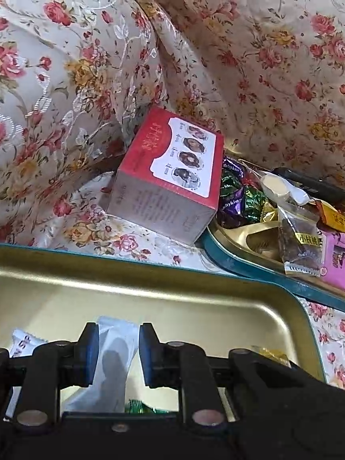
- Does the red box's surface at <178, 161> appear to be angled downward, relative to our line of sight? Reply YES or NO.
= NO
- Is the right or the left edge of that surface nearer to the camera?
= left
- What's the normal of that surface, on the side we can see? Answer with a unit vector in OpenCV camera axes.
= x=0.36, y=-0.57, z=-0.74
